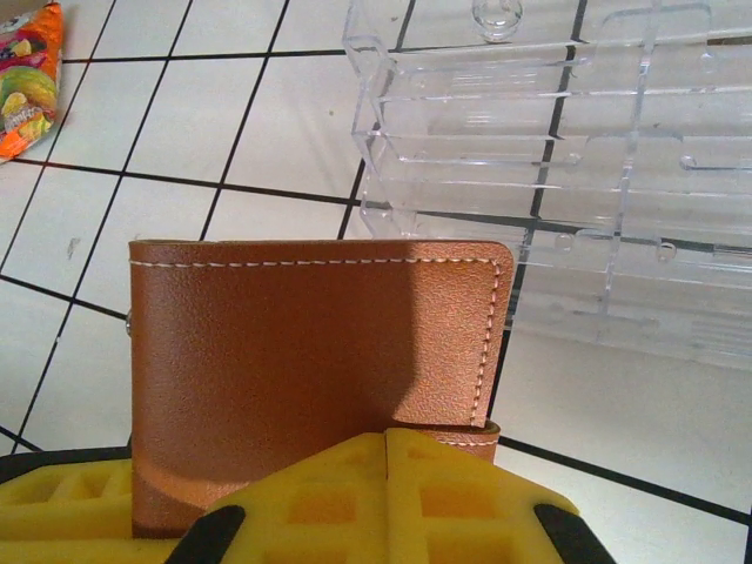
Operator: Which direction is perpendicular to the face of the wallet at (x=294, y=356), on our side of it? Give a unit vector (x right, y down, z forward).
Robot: x=0.08, y=0.17, z=-0.98
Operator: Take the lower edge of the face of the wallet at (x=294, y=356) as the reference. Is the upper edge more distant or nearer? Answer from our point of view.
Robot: nearer
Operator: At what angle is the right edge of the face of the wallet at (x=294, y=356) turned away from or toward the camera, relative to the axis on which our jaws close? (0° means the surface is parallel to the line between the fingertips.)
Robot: away by 5°
